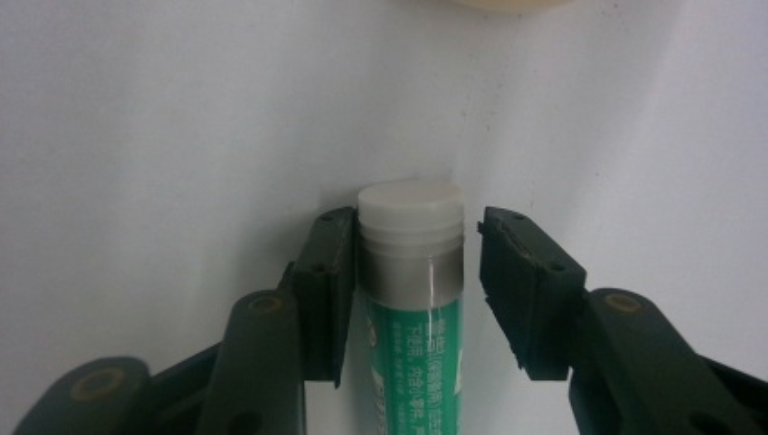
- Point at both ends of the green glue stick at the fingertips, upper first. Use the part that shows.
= (407, 181) and (420, 434)
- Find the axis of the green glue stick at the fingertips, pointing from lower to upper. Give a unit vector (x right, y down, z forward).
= [-0.06, -0.97, -0.22]
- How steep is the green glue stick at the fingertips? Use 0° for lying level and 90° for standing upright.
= 5°
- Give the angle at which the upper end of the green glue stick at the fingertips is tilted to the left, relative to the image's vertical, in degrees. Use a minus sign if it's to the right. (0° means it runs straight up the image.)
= 3
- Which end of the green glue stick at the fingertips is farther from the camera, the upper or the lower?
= The lower end
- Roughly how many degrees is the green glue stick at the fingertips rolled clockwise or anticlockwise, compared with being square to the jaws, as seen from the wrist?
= Anticlockwise by 4°
